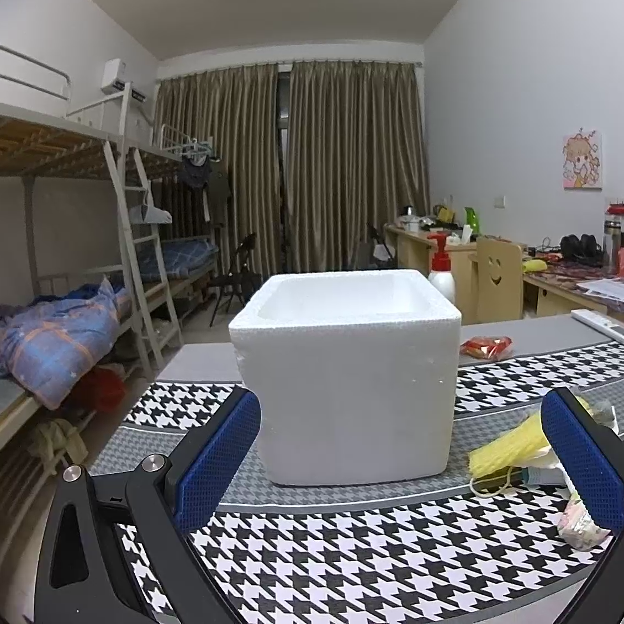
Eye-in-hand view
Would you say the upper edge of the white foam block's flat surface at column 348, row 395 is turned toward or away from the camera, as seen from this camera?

Toward the camera

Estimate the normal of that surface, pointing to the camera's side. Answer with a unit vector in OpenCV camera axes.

(-0.07, 0.31, -0.95)

